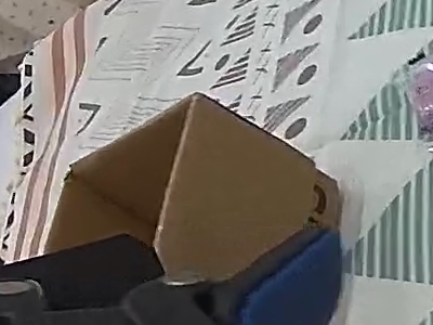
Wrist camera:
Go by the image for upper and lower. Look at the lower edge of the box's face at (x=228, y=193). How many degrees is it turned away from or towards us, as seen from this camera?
towards us by 20°
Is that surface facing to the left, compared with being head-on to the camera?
nope
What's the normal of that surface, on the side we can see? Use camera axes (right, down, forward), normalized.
(0.52, -0.32, -0.79)
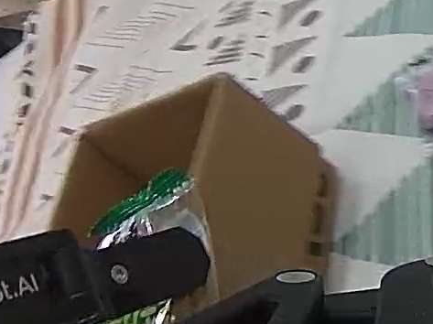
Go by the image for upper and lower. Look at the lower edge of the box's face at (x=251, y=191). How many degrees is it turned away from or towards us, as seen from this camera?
towards us by 16°
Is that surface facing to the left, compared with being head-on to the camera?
nope
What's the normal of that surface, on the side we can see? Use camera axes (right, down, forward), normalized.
(0.62, -0.22, -0.75)
